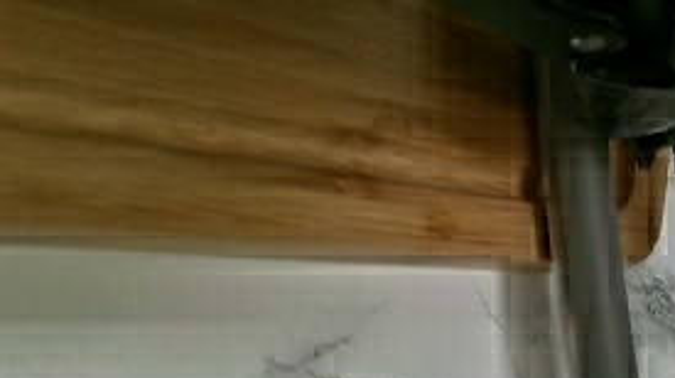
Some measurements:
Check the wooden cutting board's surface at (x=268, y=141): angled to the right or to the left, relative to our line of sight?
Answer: To the right
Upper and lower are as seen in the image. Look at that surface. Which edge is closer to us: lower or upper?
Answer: The lower edge
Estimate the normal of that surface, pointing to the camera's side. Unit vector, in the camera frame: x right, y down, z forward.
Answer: [0.46, -0.20, -0.87]
